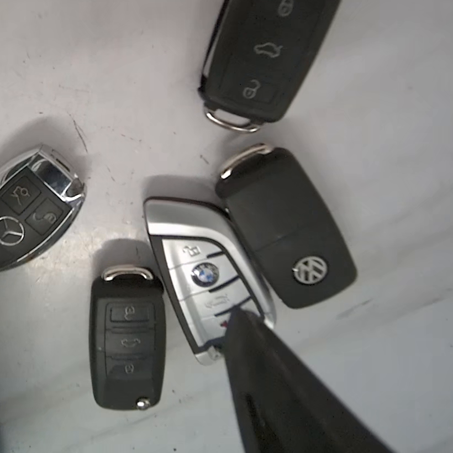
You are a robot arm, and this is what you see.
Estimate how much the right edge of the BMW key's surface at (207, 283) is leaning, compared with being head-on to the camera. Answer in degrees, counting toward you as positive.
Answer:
-13
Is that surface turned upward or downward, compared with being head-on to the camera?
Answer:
Down
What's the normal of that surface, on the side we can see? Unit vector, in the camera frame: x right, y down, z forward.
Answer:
x=0.24, y=0.49, z=-0.84
